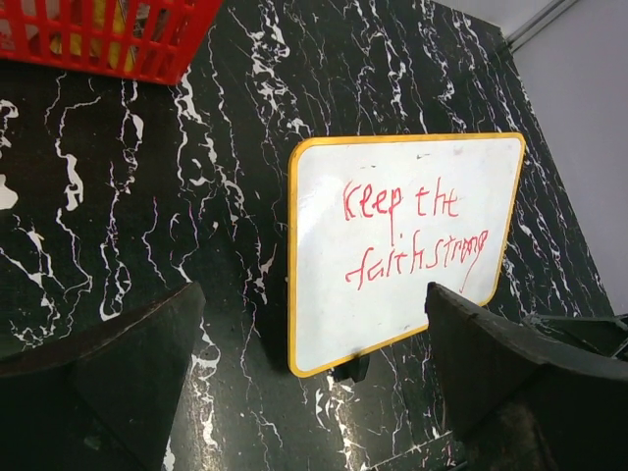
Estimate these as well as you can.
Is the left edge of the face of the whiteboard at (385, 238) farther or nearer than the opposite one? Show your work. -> Normal (right, down, forward): (0.54, 0.29, -0.79)
Result: Nearer.
